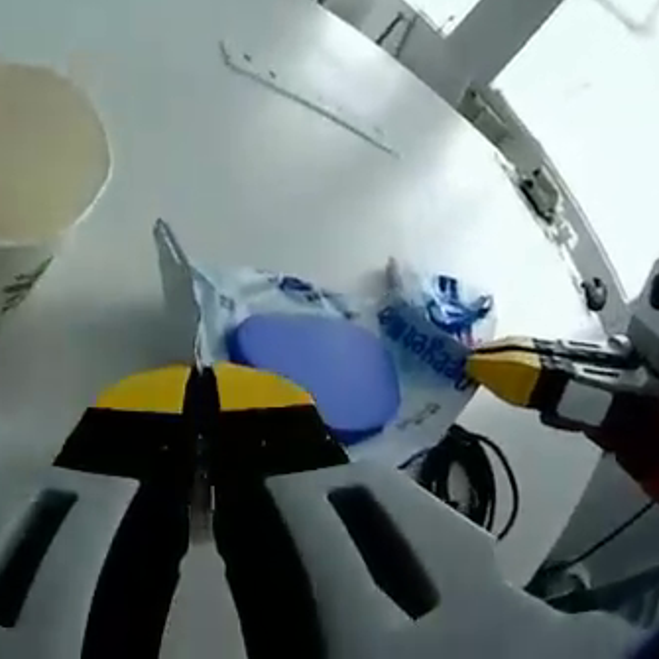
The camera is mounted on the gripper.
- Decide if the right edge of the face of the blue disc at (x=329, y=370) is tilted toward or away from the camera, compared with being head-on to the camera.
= Away from the camera
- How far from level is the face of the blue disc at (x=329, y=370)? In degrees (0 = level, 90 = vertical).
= 9°
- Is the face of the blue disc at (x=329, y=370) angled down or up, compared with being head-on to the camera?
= Up
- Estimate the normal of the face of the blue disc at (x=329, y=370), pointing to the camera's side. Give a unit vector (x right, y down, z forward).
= x=0.59, y=-0.51, z=-0.63
